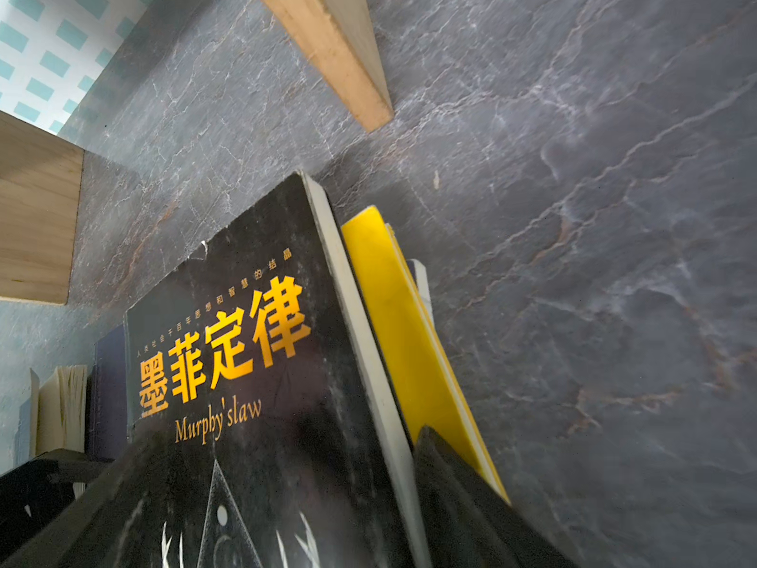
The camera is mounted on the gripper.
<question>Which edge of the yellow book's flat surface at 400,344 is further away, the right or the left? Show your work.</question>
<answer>Normal (right, down, forward): x=-0.34, y=-0.18, z=-0.92
Result: Left</answer>
